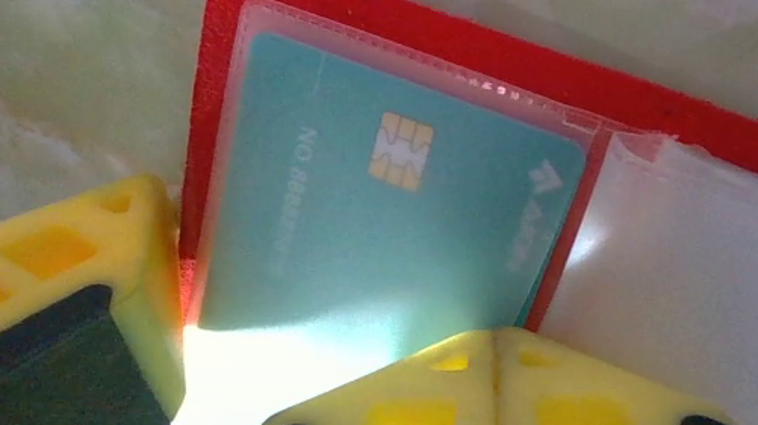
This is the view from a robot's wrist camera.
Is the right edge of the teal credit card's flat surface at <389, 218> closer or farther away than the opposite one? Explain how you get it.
Normal (right, down, forward): (-0.42, 0.35, -0.84)
Result: closer
